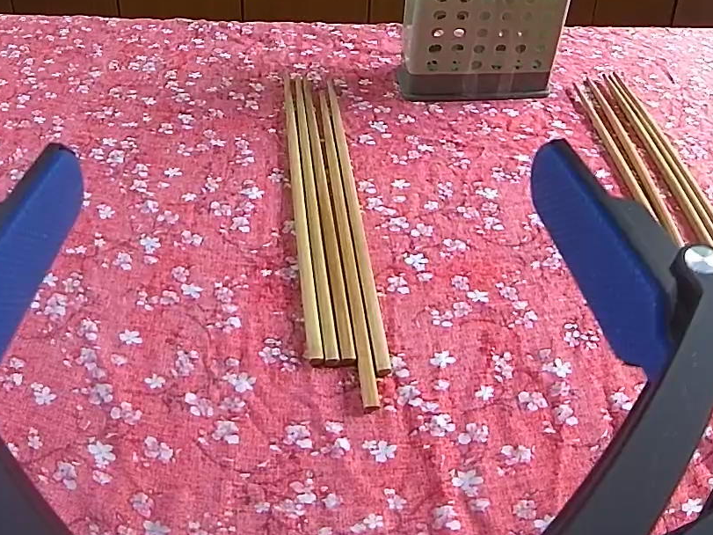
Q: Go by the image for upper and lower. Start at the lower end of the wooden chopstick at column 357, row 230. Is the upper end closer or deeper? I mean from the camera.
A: deeper
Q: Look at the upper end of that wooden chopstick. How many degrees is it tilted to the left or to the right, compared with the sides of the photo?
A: 11° to the left
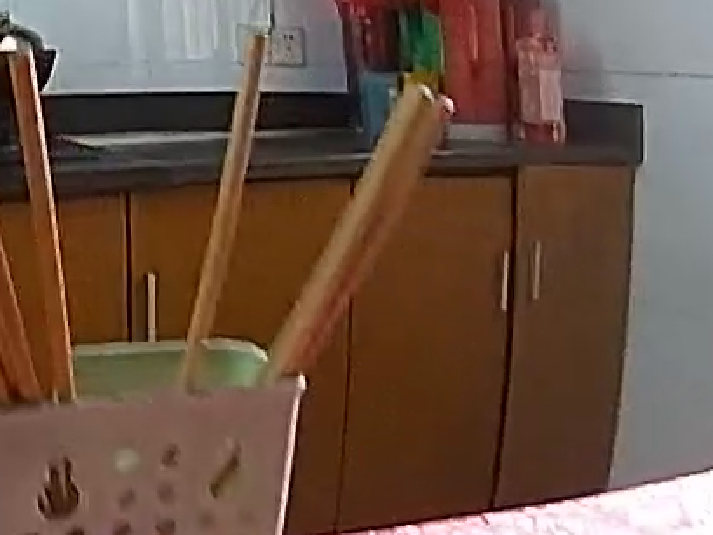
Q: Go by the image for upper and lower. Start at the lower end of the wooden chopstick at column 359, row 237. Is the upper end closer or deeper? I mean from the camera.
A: closer
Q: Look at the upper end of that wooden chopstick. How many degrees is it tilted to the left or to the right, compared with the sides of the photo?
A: 28° to the right
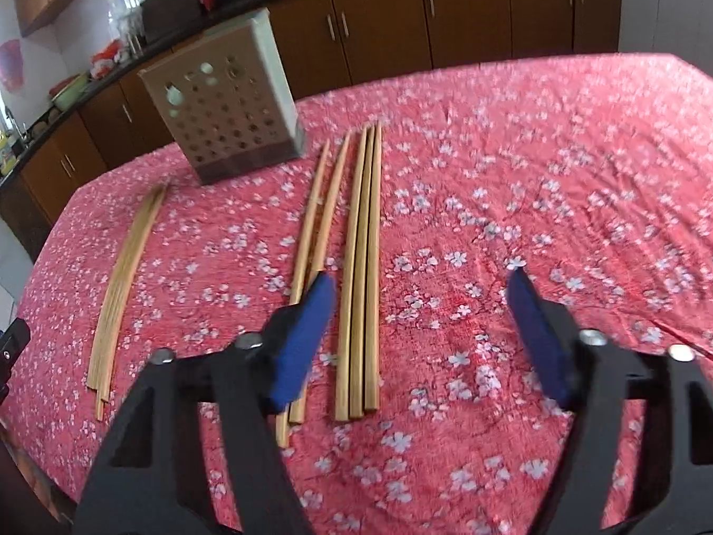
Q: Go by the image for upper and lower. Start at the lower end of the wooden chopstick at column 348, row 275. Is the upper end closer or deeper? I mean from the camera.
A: deeper
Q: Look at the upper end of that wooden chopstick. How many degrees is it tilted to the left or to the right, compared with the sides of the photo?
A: 4° to the right
